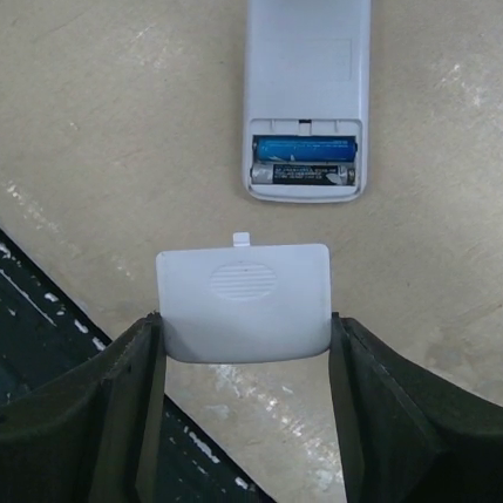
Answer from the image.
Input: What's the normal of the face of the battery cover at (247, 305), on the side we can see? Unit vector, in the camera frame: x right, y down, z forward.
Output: [-0.02, 0.16, -0.99]
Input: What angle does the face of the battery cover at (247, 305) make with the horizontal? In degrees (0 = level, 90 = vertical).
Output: 8°.
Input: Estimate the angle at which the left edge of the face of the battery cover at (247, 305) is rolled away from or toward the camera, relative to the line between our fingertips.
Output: Away from the camera by 1°.
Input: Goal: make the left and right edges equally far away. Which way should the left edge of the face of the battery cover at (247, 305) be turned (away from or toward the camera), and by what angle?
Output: Turn it toward the camera by 2°.
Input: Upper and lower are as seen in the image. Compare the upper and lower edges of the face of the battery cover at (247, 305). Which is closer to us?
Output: The upper edge.
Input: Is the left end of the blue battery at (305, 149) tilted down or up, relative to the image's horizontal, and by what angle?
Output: Up by 2°.
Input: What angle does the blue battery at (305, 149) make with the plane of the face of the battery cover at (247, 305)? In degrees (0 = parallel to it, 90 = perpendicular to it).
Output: 6°.
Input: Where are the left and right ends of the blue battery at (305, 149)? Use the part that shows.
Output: (254, 148) and (356, 151)
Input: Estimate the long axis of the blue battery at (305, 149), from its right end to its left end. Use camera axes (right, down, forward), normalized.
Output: [-0.99, -0.05, 0.11]
